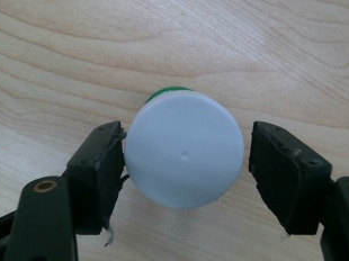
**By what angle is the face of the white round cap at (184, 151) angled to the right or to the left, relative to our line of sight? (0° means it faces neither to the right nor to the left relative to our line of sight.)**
right by 4 deg

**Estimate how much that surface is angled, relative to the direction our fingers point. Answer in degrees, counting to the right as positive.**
0

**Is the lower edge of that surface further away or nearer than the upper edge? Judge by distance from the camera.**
further away

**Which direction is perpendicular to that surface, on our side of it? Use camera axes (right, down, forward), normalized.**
(0.04, 0.24, -0.97)

